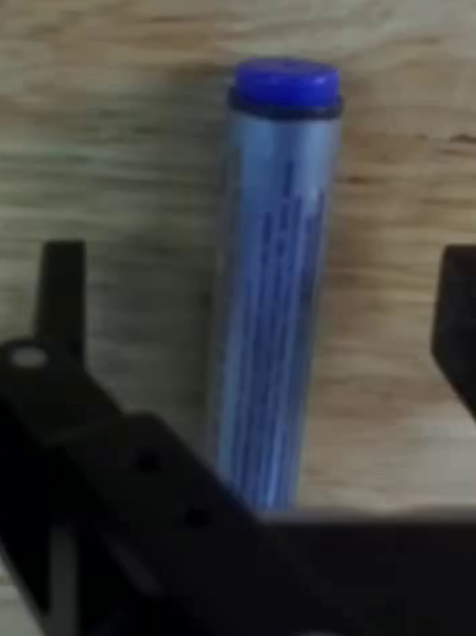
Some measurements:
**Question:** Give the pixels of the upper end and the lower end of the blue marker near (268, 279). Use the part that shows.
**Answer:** (285, 58) and (250, 509)

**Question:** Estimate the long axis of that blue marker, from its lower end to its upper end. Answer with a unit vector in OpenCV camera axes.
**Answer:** (0.07, -0.90, -0.42)

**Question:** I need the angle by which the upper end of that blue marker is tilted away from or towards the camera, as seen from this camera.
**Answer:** 24° towards the camera

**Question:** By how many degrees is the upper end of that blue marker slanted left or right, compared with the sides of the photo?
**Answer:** 4° right

